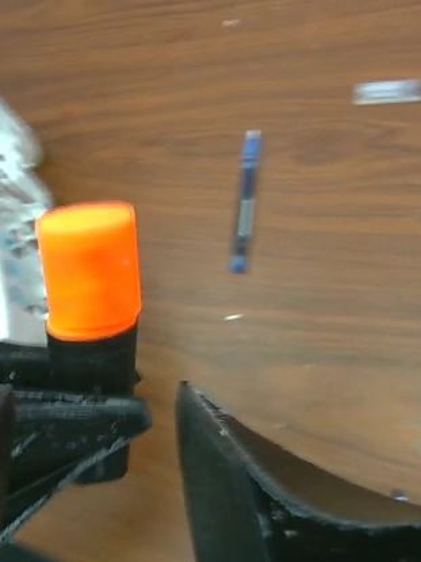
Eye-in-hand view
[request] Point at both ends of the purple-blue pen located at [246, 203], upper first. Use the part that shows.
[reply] [254, 130] and [239, 273]
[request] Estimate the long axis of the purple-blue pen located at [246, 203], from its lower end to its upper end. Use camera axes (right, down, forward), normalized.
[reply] (0.10, -0.95, 0.30)
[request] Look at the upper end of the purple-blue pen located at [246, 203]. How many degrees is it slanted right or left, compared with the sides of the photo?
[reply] 6 degrees right
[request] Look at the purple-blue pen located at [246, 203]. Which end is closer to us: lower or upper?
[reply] Lower
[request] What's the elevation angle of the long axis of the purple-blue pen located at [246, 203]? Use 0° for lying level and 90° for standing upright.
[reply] 1 degree
